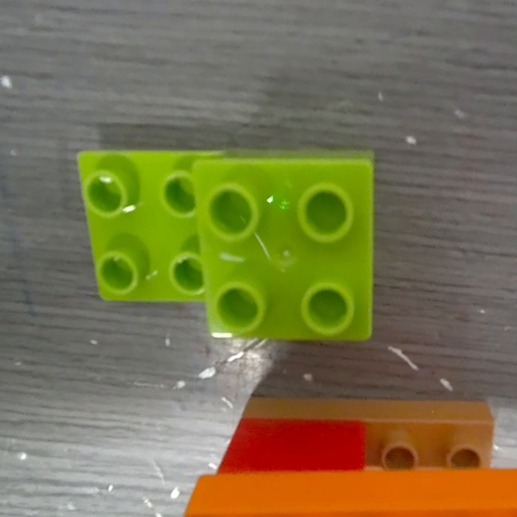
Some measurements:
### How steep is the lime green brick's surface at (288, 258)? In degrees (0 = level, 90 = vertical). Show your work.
Normal (right, down, forward): [-0.28, 0.31, -0.91]
Up: [-0.28, 0.27, -0.92]
Result: 3 deg

